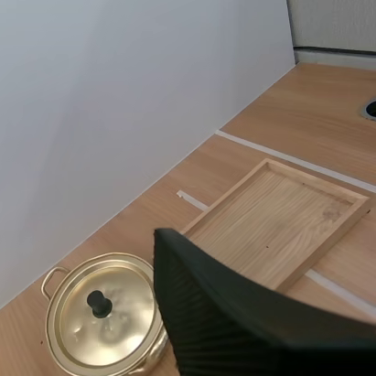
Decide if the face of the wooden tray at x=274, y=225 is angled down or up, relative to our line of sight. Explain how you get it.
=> Normal (right, down, forward): [-0.26, -0.68, -0.69]
Result: up
